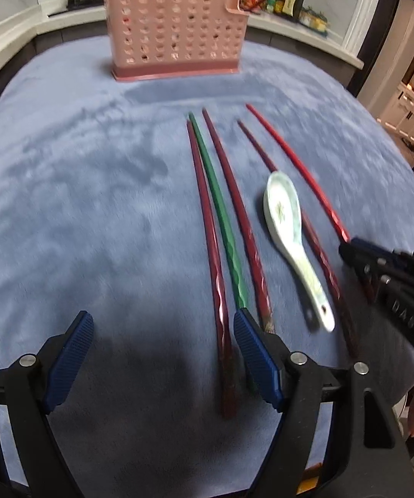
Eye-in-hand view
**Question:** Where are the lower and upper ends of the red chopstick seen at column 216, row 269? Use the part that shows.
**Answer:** column 229, row 418 and column 188, row 120

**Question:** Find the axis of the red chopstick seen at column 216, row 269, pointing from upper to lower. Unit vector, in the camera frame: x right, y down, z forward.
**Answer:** x=0.13, y=0.92, z=-0.36

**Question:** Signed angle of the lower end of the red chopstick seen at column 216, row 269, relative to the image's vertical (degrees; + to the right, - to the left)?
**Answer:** 8

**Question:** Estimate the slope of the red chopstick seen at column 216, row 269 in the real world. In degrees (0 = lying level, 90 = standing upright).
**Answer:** 0 deg

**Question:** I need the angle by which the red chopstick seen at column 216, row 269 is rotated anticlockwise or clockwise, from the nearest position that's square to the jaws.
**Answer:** anticlockwise by 4 deg

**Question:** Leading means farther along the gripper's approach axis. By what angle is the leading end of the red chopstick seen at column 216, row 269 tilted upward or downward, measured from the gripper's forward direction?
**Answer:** up by 52 deg

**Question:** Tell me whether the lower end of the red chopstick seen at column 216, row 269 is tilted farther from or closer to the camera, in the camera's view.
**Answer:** closer

